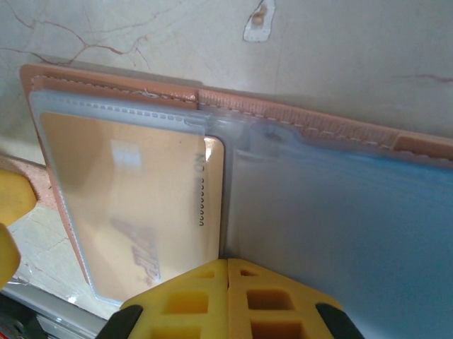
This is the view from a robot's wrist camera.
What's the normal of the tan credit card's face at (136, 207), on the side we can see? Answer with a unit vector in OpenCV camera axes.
x=-0.30, y=0.48, z=-0.82
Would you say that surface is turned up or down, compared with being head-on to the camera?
Down.
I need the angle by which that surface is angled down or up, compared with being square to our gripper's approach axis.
4 degrees down.
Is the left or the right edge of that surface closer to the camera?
The right edge.
